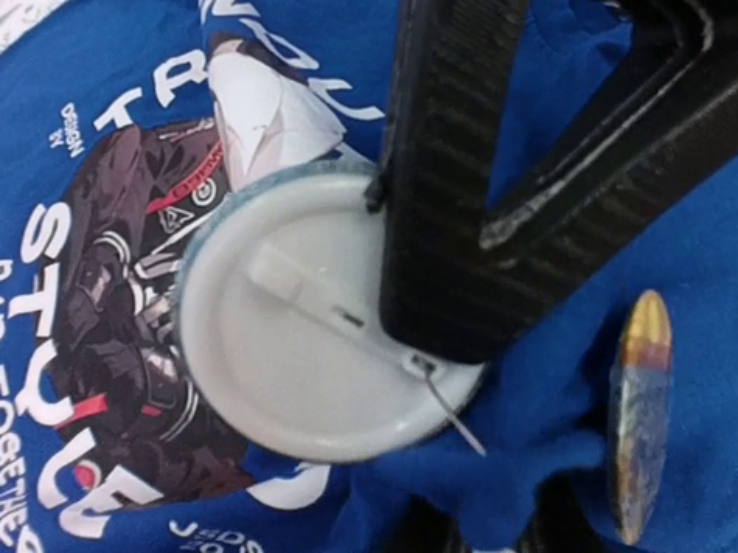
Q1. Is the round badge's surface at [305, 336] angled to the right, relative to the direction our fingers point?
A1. yes

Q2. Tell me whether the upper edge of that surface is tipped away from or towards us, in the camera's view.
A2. towards us

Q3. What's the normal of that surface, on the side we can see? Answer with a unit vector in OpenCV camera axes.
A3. (0.12, 0.30, -0.94)

